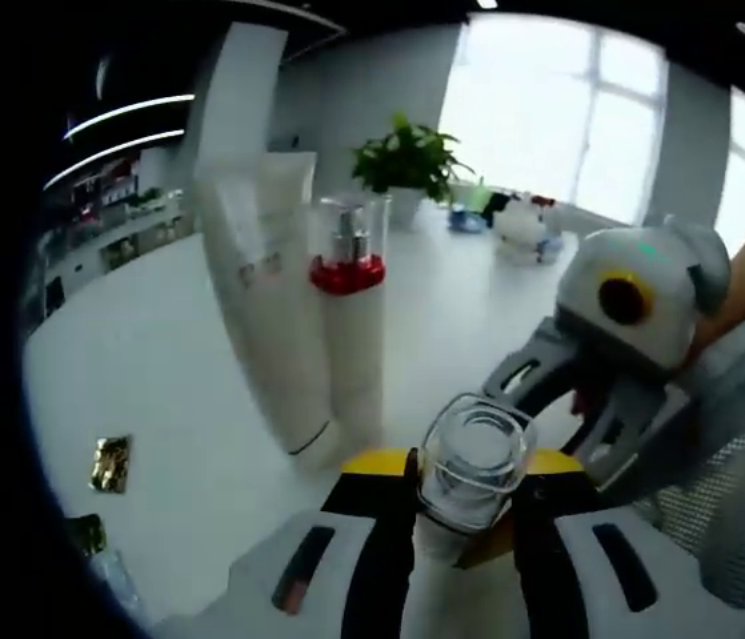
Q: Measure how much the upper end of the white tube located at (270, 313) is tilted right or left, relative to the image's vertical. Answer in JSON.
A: {"direction": "left", "degrees": 10}
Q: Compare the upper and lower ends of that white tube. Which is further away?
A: the lower end
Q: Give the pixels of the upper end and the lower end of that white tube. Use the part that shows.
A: (263, 154) and (316, 467)
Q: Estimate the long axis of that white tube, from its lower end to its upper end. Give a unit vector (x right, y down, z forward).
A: x=-0.01, y=-0.89, z=-0.46
